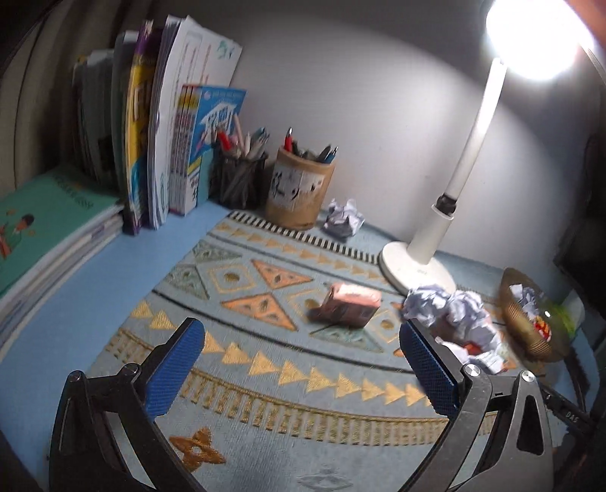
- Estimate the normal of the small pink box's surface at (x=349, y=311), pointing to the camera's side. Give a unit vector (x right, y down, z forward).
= (-0.08, 0.57, -0.82)
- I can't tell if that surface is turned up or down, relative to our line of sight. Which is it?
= down
